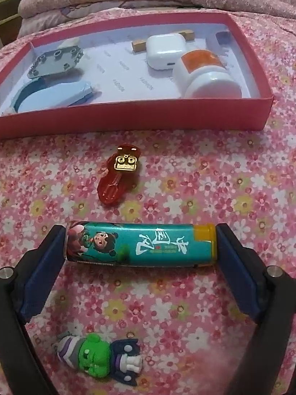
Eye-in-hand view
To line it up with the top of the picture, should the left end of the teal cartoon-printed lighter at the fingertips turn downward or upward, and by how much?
Turn it 1 deg down.
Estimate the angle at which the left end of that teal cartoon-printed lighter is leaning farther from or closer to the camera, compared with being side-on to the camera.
3 deg farther.
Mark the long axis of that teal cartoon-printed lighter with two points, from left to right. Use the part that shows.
[65, 241] and [216, 243]
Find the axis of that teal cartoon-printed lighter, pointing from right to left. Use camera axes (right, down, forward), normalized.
[-1.00, 0.00, 0.01]
